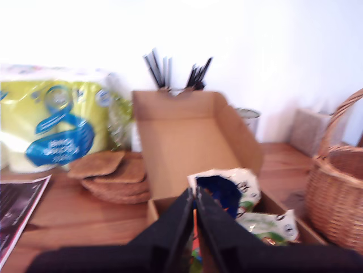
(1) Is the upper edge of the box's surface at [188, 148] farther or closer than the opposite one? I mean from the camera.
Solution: Farther
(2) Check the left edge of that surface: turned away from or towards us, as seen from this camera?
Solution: Towards us
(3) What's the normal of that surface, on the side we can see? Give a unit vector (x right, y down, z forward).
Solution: (0.18, -0.77, -0.61)
